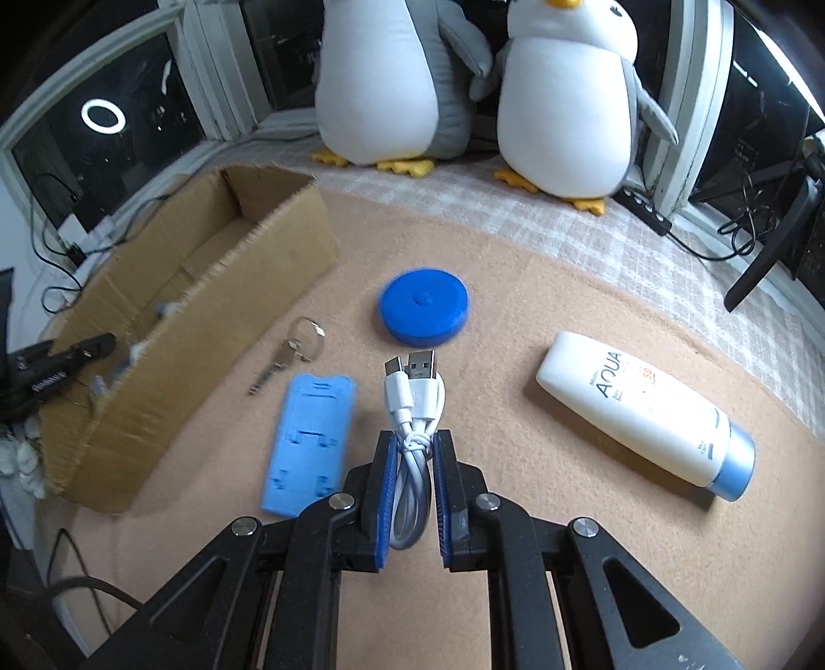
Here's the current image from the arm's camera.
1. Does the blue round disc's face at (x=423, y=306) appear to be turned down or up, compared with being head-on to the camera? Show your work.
Normal (right, down, forward): [-0.10, -0.52, -0.85]
Result: Up
